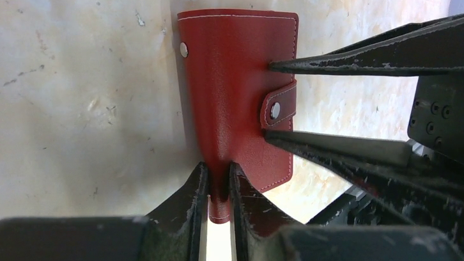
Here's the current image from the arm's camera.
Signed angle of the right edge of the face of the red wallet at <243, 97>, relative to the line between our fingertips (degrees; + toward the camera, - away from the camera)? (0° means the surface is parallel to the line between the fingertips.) -37
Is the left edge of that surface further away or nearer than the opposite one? nearer
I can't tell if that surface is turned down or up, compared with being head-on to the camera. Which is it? down
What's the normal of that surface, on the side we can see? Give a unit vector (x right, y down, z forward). [0.64, 0.21, -0.74]
